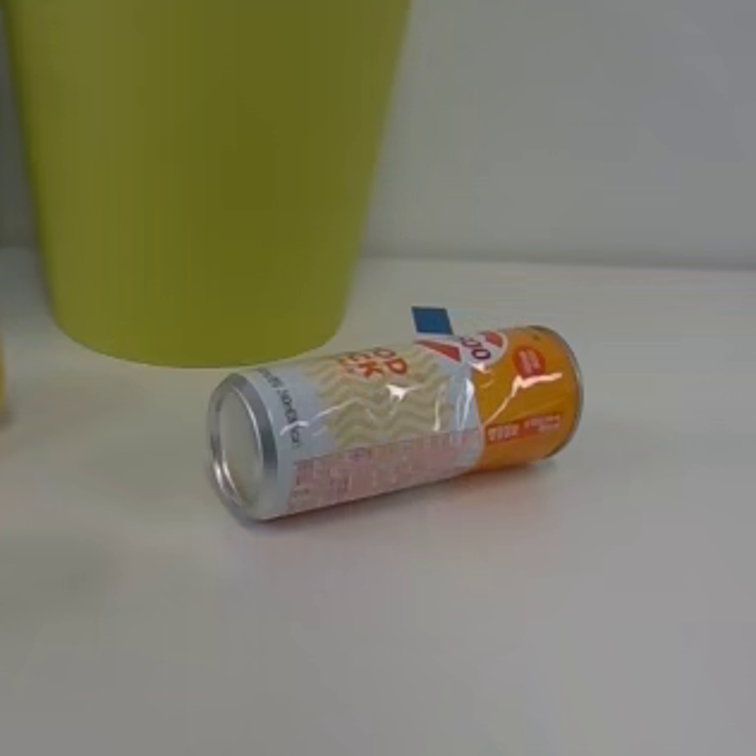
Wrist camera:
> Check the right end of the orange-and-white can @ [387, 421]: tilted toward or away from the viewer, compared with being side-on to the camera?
away
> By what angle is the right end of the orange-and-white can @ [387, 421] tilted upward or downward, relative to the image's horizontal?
12 deg up
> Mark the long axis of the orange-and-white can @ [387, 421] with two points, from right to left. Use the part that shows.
[580, 378] and [211, 460]
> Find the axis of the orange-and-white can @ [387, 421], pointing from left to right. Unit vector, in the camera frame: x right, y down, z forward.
(0.85, -0.15, 0.51)
